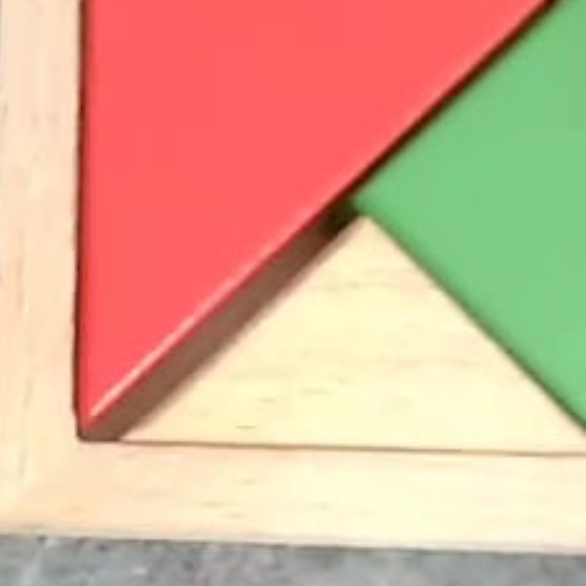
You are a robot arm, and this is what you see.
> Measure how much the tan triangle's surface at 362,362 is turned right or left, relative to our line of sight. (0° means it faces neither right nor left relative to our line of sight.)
right by 23 degrees
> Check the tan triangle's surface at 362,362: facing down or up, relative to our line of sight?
up
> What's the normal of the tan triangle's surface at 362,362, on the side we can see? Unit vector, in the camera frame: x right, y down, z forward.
x=0.32, y=-0.33, z=-0.89
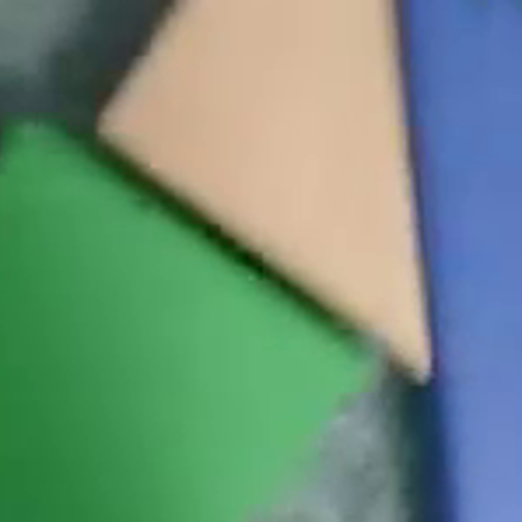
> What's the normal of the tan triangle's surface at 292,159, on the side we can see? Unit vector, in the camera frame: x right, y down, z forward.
x=0.19, y=-0.06, z=-0.98
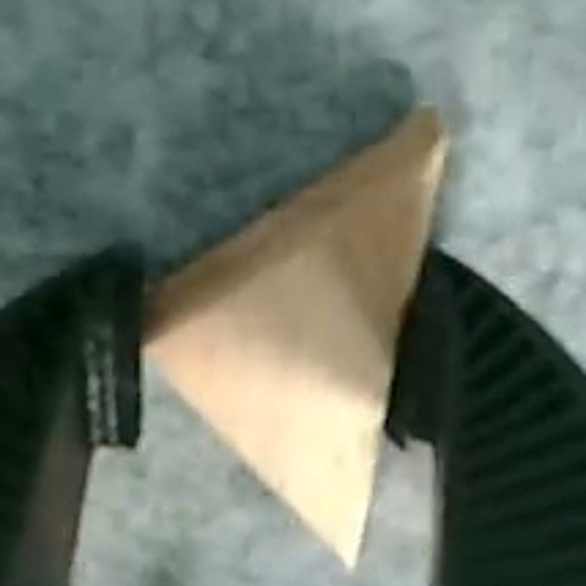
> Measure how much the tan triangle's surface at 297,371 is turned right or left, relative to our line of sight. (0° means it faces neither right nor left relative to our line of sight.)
right by 4 degrees
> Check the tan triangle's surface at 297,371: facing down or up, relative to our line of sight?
down
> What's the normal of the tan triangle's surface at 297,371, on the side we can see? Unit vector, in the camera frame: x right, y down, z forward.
x=0.05, y=0.58, z=-0.81
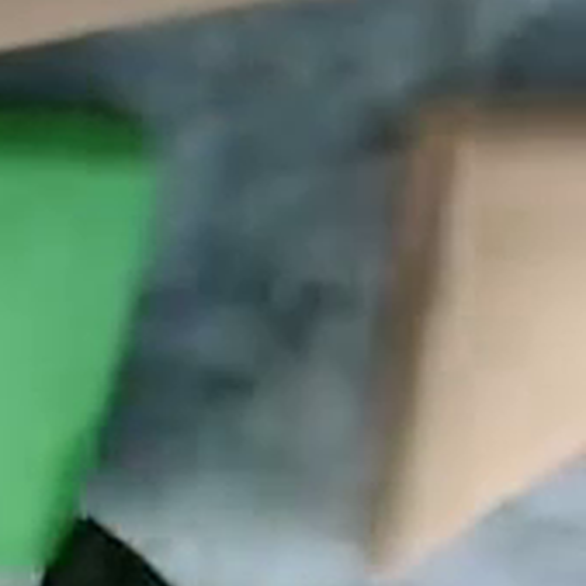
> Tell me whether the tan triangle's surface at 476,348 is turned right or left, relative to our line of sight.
right
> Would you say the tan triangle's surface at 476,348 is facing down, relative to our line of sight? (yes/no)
yes
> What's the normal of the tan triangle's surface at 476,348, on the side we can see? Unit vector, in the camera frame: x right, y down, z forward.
x=0.31, y=0.45, z=-0.84
